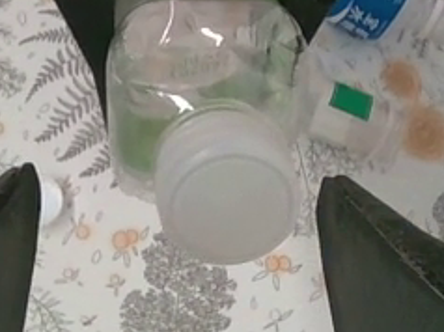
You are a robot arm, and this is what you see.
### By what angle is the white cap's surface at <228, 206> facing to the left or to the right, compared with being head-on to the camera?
9° to the right

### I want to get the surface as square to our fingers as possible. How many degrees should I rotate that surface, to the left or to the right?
Turn it 5° to the left

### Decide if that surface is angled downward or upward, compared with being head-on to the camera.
Downward

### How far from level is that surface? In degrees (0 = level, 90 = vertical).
49°

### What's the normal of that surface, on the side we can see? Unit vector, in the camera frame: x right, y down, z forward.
(0.12, 0.51, -0.85)

